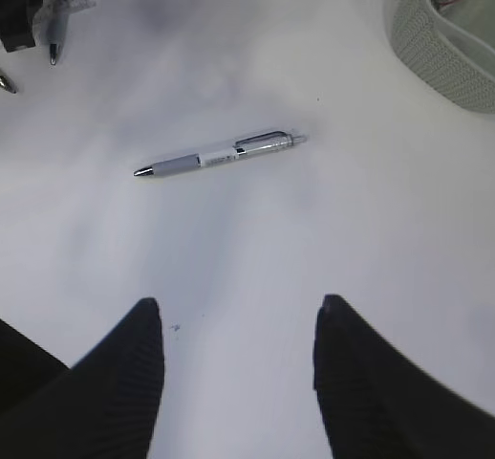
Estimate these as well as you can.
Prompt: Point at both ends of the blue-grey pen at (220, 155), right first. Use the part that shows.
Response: (305, 134) and (134, 176)

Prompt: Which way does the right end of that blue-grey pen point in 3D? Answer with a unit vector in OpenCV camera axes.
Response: [0.96, -0.26, 0.13]

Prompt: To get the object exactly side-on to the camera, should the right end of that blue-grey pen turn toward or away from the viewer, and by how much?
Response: Turn it 7 deg toward the viewer

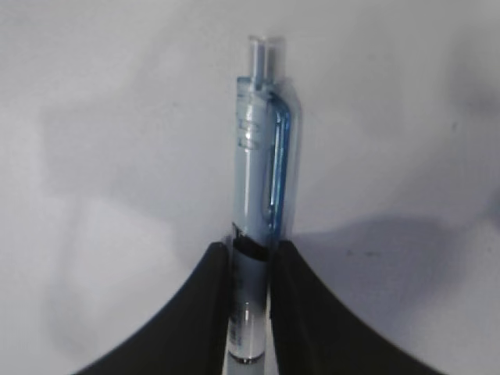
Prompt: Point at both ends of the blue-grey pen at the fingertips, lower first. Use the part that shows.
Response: (249, 363) and (263, 37)

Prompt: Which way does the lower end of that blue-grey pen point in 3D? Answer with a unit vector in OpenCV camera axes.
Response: [-0.04, 0.98, 0.20]

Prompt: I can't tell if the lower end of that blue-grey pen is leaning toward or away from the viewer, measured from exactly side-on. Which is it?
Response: Away

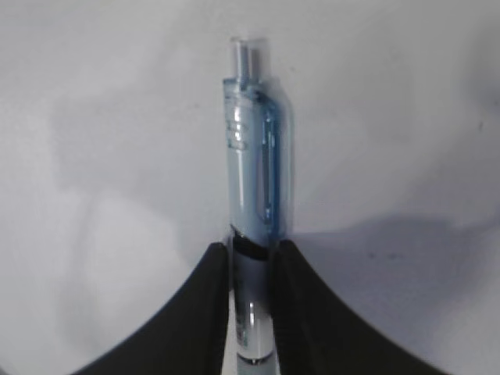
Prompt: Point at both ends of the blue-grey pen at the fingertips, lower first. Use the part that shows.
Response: (257, 364) and (246, 39)

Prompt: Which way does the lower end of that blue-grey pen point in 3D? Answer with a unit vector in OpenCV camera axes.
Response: [0.03, 0.99, 0.11]

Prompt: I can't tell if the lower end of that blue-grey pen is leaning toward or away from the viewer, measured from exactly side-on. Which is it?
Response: Away

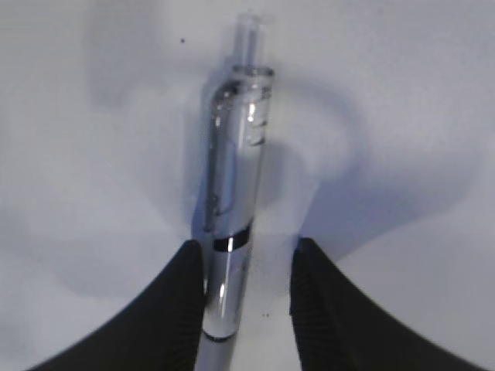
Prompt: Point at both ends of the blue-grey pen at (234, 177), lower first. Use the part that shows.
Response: (217, 341) and (251, 16)

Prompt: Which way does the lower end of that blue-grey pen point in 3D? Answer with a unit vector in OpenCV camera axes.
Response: [-0.11, 0.94, 0.33]

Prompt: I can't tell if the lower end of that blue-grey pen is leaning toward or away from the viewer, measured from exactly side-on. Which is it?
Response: Away

